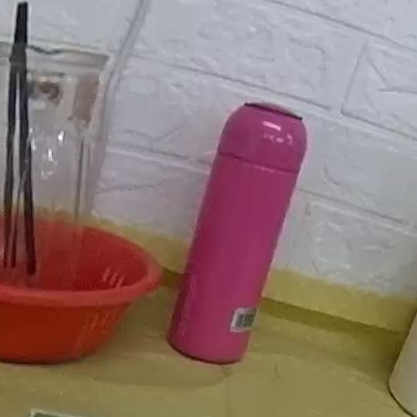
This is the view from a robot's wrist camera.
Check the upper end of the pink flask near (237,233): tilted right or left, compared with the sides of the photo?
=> Right
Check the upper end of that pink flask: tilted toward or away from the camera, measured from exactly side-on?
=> Toward
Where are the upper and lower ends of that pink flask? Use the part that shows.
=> (279,107) and (198,361)
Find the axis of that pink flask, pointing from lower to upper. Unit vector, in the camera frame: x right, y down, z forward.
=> x=0.27, y=-0.95, z=-0.16
